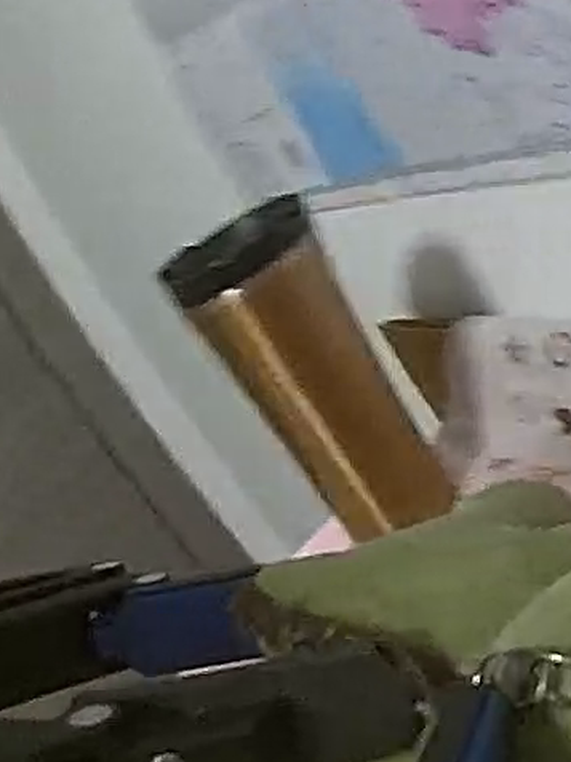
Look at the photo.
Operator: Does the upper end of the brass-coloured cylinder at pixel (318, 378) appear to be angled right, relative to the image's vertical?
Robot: no
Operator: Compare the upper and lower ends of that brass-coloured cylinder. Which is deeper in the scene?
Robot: lower
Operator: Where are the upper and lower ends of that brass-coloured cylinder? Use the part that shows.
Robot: (231, 218) and (411, 534)
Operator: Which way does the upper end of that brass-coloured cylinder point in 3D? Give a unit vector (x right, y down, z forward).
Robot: [-0.48, -0.79, -0.39]
